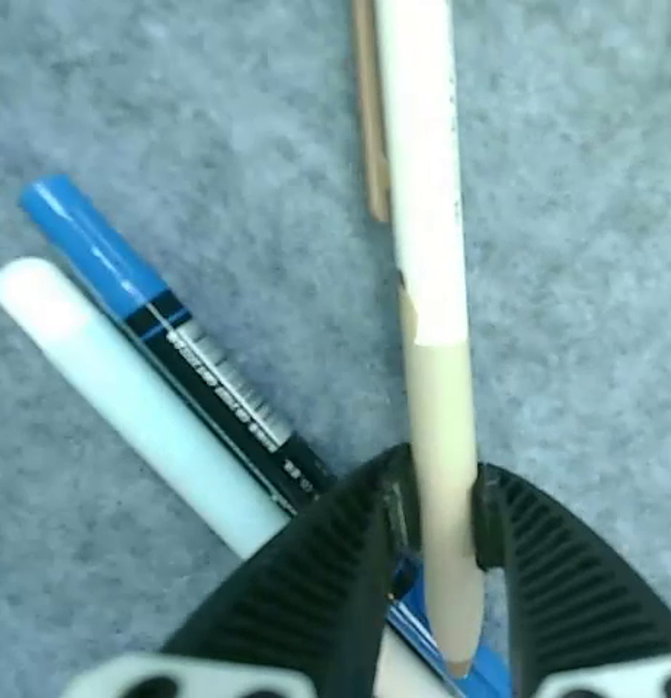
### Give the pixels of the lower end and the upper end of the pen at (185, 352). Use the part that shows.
(315, 498) and (35, 181)

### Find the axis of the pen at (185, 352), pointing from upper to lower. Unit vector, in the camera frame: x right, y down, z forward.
(0.60, 0.78, 0.19)

